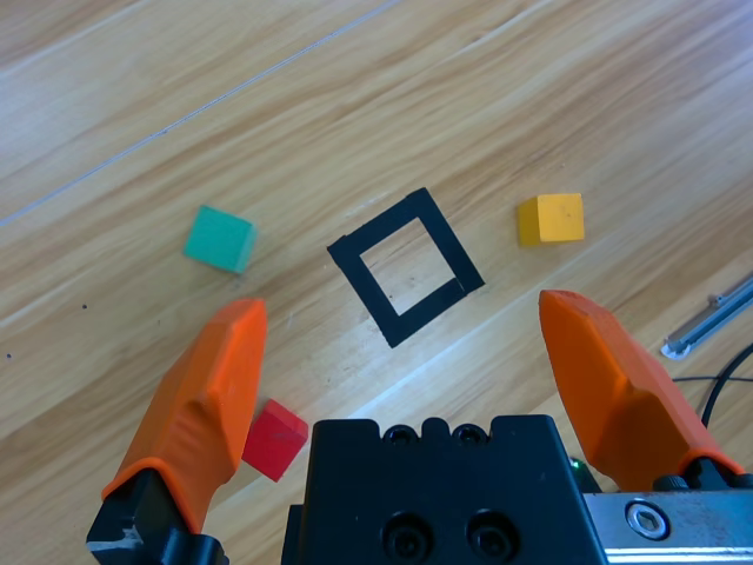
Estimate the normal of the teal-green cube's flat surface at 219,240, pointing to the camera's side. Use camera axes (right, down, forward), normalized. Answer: x=0.15, y=-0.04, z=-0.99
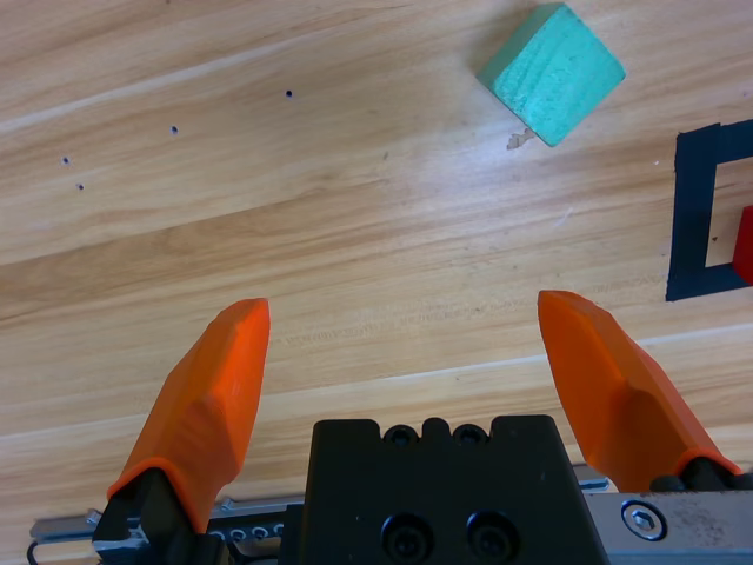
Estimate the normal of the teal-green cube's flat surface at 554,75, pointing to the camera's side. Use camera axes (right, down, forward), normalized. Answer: x=-0.07, y=0.47, z=-0.88
